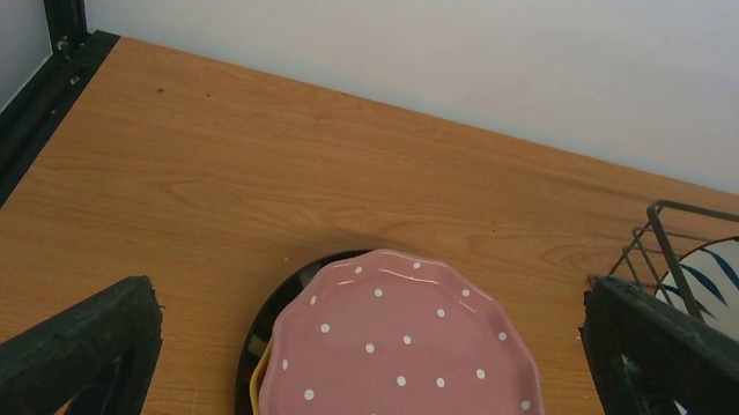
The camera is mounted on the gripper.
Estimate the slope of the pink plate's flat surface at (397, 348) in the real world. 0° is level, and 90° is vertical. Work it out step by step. Normal (right, down, forward): (0.27, -0.54, -0.79)
Up: (0.33, -0.57, -0.75)
Result: 4°.
